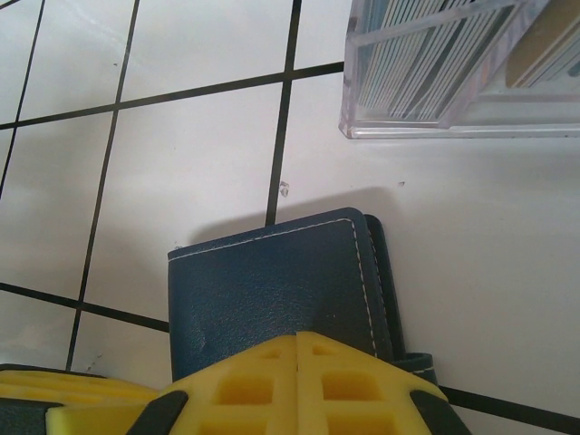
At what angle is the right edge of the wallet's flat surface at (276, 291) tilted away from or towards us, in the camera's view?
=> 28° towards us
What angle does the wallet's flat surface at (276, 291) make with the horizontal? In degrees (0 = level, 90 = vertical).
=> 1°
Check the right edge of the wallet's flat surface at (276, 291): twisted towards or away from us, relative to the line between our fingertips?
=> towards us
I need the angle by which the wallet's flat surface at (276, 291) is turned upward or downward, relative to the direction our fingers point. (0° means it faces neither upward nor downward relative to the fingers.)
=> 38° upward
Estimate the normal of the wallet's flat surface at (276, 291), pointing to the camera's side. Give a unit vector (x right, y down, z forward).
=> x=-0.43, y=-0.18, z=-0.88
